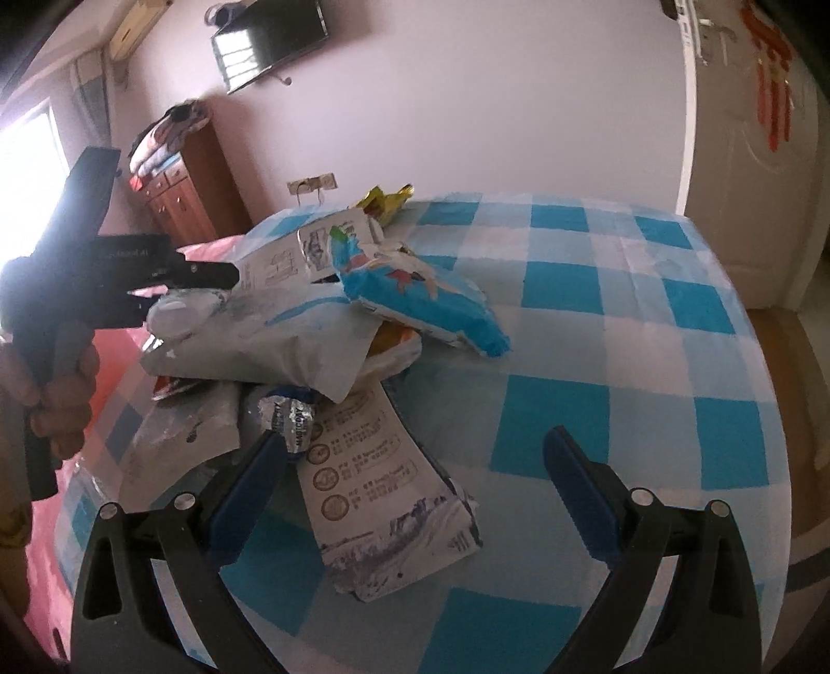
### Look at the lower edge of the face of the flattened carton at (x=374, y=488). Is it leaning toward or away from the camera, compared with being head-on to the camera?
toward the camera

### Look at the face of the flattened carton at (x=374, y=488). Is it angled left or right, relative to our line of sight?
left

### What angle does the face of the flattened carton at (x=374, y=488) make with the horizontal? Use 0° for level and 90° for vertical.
5°

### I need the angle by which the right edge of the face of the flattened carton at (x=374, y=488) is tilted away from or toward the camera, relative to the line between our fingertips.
16° toward the camera

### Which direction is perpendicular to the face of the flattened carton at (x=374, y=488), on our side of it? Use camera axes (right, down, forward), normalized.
x=-0.28, y=-0.69, z=-0.67

